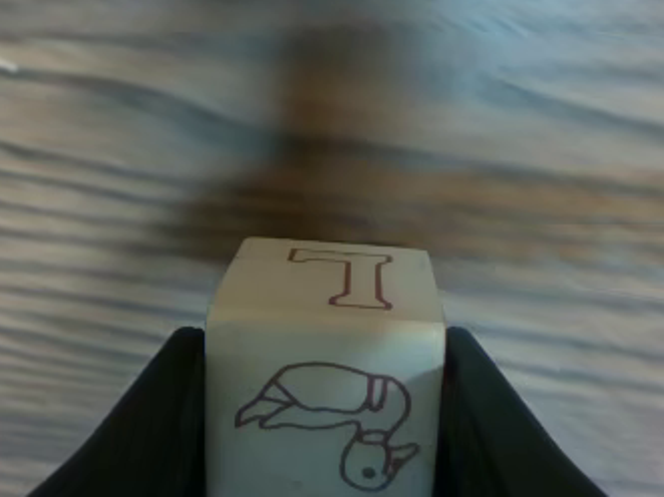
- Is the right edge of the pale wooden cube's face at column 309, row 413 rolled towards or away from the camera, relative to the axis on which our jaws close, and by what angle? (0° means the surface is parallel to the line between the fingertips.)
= 1 degree towards
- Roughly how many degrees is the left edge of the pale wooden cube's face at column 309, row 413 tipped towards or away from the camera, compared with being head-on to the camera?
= 0 degrees
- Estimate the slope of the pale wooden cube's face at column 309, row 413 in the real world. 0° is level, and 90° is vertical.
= 3 degrees
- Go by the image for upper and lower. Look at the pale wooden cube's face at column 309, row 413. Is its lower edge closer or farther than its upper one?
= Farther
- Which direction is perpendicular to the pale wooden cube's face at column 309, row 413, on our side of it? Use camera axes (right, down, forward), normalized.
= x=0.03, y=0.26, z=-0.97
